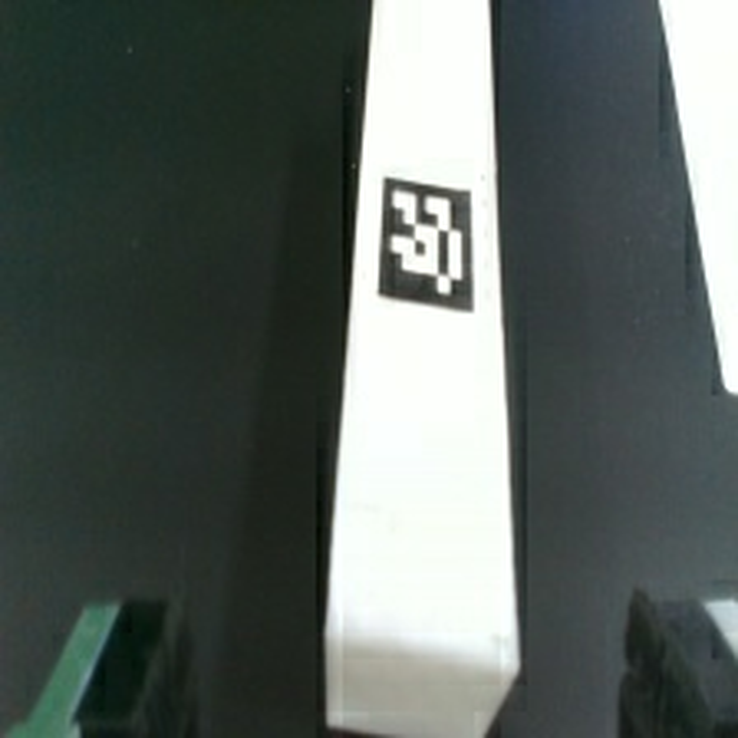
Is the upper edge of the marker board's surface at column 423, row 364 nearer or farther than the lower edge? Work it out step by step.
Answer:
Normal (right, down, forward): [0.05, -0.58, -0.82]
Result: Farther.
